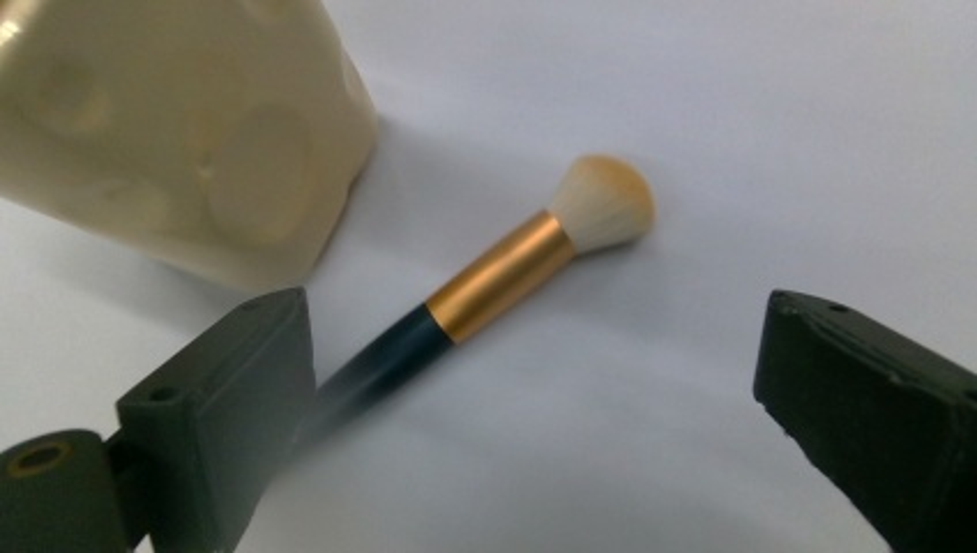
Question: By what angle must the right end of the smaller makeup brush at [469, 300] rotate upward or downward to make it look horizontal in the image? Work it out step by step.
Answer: Ends: right [639, 173]; left [290, 433]
Result: Turn it 37° down

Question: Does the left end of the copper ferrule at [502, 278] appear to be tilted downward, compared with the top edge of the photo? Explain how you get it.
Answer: Ends: left [441, 326]; right [564, 230]
Result: Yes

